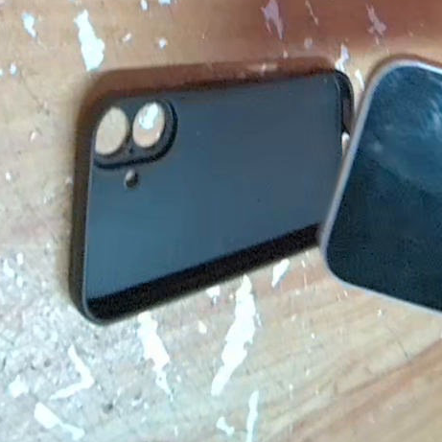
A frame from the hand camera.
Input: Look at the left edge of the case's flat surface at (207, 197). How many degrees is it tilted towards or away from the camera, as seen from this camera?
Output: 41° towards
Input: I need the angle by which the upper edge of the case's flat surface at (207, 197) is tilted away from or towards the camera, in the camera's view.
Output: 16° towards
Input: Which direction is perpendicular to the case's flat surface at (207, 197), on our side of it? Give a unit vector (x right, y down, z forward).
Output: x=0.65, y=0.24, z=-0.72
